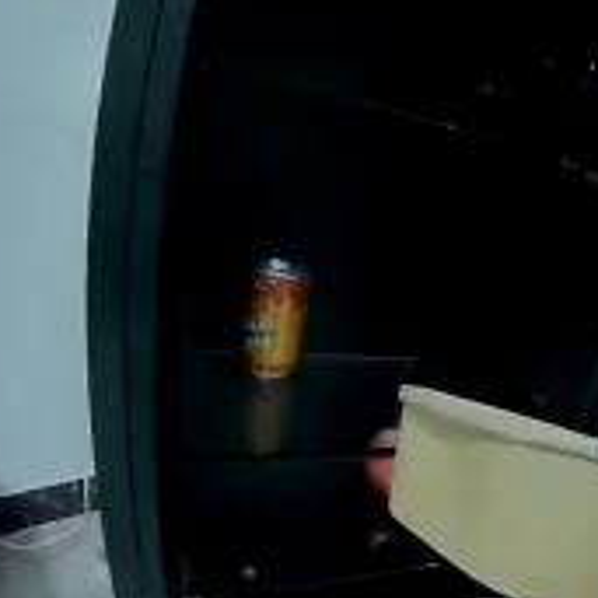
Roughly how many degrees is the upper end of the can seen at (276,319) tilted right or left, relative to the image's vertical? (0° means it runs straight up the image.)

8° right

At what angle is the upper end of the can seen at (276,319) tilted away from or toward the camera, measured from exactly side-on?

22° toward

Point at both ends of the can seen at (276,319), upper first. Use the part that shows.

(285,260) and (268,379)

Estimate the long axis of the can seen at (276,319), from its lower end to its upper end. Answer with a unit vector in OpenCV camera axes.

x=0.15, y=-0.93, z=-0.33

